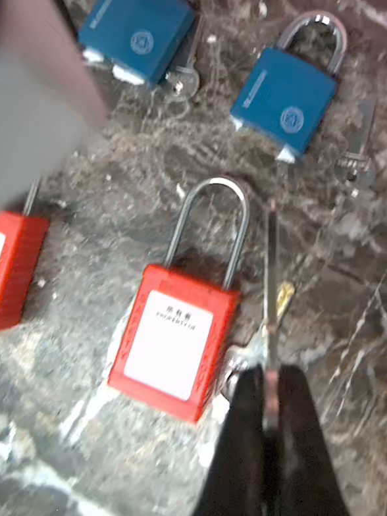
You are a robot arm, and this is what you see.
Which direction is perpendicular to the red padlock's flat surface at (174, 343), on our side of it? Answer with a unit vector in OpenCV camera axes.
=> x=-0.23, y=0.03, z=-0.97
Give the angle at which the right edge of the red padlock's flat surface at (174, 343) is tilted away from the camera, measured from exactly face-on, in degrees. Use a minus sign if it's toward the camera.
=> -15
